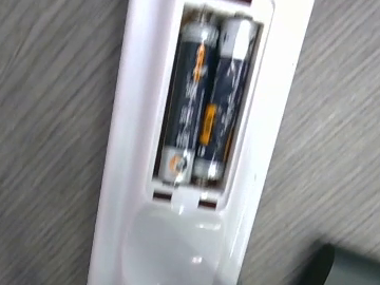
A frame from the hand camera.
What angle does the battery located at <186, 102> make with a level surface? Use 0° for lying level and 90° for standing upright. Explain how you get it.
Ends: upper <202, 9>; lower <172, 184>
Axis, lower to upper (right, down, forward): [0.17, -0.98, -0.03]
Up: [0.15, 0.09, -0.99]
Result: 2°.
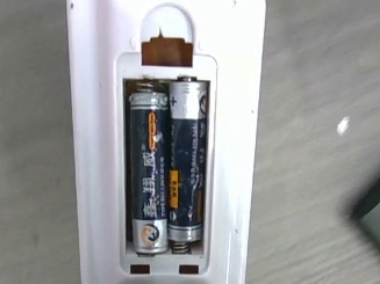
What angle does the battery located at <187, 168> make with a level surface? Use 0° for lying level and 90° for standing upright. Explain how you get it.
Ends: upper <188, 78>; lower <185, 252>
Axis, lower to upper (right, down, forward): [0.02, -1.00, -0.05]
Up: [0.19, 0.00, -0.98]
Result: 3°.
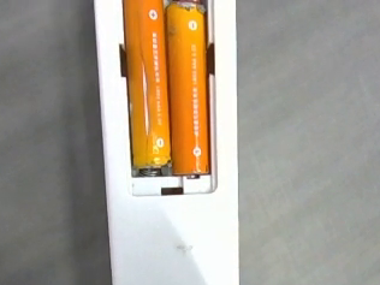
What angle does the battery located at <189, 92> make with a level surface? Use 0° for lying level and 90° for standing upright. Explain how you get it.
Ends: upper <187, 0>; lower <191, 174>
Axis, lower to upper (right, down, forward): [-0.02, -1.00, 0.10]
Up: [0.30, -0.07, -0.95]
Result: 1°.
